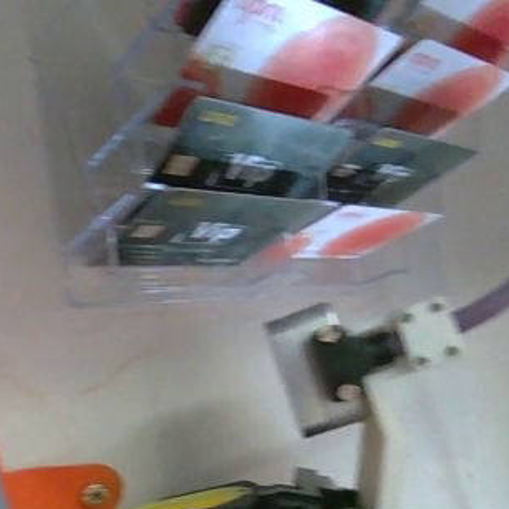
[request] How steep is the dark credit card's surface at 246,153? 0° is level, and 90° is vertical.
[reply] 59 deg.
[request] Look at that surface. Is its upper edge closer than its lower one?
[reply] Yes.
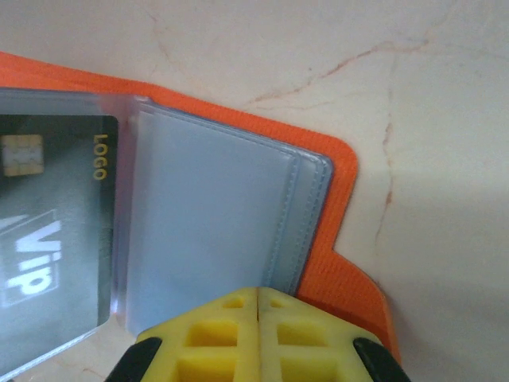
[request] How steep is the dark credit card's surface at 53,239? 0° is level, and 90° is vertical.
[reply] 83 deg.
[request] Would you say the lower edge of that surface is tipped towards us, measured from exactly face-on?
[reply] No.
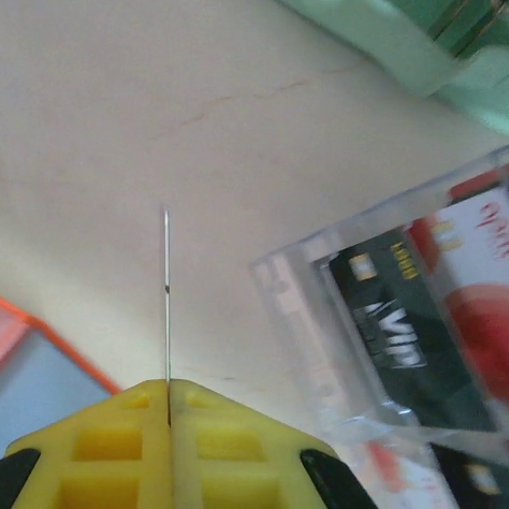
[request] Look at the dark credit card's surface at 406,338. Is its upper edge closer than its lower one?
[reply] Yes.
